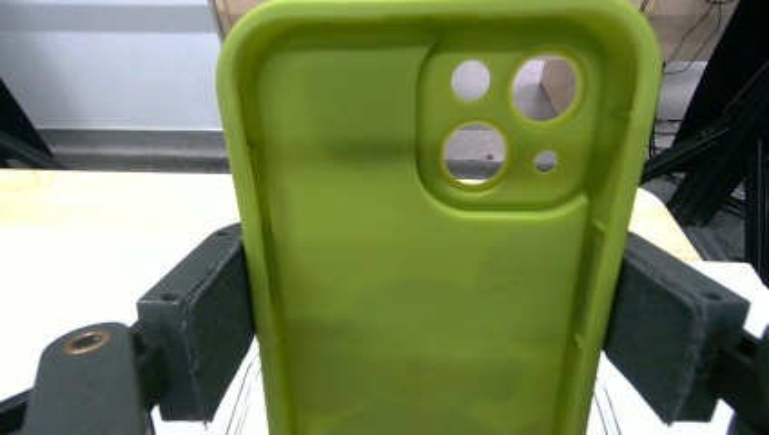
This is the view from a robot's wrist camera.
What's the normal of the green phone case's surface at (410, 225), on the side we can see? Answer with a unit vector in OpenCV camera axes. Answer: (-0.04, 0.32, -0.95)
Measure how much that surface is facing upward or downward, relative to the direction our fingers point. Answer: downward by 1 deg
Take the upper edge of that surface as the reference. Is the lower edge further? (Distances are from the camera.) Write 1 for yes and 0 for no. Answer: 1
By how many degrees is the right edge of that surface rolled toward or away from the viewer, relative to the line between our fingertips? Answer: toward the viewer by 3 deg
